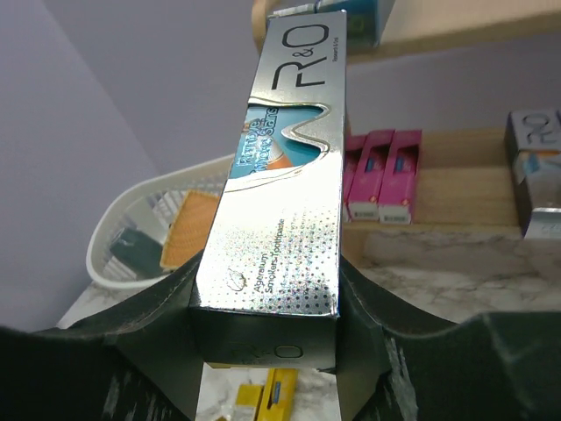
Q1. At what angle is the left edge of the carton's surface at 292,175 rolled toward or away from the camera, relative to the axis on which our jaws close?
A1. 7° away from the camera

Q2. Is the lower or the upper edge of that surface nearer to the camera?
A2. the lower edge

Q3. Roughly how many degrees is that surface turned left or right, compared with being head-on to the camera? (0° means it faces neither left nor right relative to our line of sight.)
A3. 9° left

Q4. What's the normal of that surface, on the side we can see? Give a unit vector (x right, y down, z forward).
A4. [-0.14, -0.59, -0.80]

